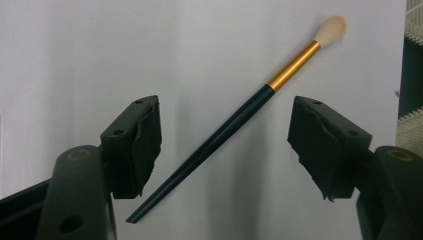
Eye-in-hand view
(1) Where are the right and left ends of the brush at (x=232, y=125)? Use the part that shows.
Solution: (x=343, y=19) and (x=129, y=223)
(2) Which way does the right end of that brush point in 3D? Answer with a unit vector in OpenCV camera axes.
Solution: x=0.72, y=-0.69, z=-0.03
